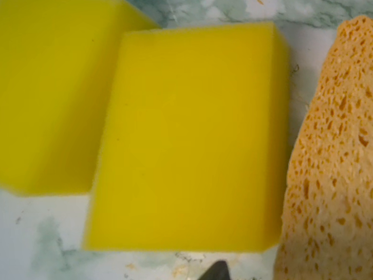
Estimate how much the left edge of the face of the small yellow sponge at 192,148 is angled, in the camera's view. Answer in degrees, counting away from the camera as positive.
32
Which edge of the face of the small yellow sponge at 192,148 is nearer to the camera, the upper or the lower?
Lower
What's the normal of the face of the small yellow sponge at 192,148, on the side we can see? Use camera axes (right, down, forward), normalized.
x=-0.53, y=-0.16, z=-0.83
